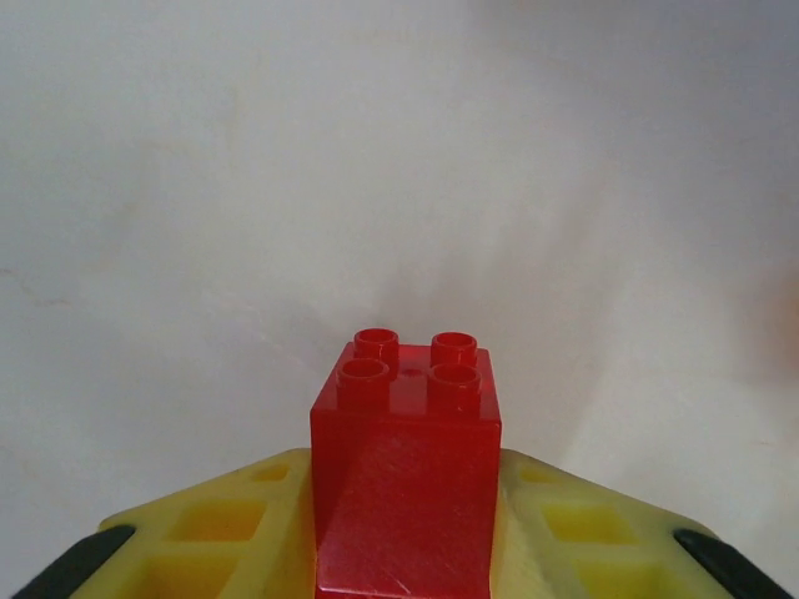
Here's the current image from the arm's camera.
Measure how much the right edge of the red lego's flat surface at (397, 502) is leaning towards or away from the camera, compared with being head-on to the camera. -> Towards the camera by 6°.
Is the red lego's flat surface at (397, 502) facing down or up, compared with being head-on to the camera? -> Down.
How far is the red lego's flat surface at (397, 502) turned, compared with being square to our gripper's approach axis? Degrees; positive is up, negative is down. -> 15
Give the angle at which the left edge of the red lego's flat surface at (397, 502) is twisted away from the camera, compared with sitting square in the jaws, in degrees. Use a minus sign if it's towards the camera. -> 5
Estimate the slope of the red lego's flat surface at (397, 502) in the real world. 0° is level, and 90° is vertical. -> 2°.
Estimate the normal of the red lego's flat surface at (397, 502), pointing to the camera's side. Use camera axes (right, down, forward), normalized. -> x=-0.08, y=0.20, z=-0.98
